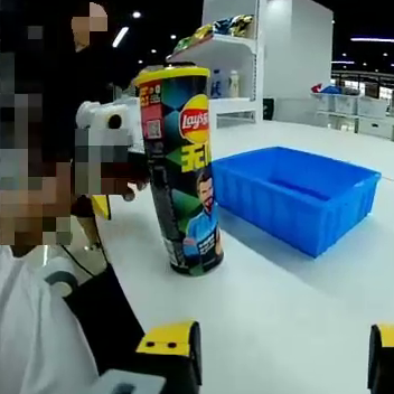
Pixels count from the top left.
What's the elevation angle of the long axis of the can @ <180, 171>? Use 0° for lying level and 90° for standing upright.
90°
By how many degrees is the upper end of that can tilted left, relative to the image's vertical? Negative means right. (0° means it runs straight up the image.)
8
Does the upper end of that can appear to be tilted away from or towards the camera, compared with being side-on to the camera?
towards
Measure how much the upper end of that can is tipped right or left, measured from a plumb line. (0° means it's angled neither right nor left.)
0°
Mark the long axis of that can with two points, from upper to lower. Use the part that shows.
<172, 67> and <201, 274>
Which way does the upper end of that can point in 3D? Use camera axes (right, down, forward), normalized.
x=-0.14, y=-0.91, z=-0.40
